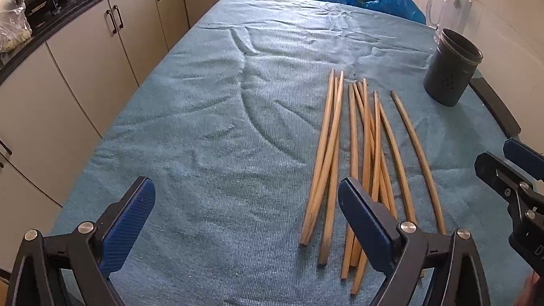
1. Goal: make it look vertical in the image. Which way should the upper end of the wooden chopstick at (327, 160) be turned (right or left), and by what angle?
Turn it left by 13 degrees.
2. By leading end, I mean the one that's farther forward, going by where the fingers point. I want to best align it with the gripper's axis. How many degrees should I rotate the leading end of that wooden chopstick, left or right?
Turn it left by 27 degrees.
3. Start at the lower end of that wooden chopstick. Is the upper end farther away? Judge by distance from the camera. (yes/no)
Yes.
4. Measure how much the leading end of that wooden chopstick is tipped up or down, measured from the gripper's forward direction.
Up by 30 degrees.
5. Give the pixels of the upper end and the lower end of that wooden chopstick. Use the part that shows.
(343, 71) and (302, 246)
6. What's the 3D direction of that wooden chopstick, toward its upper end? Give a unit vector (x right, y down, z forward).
(0.33, -0.75, 0.57)
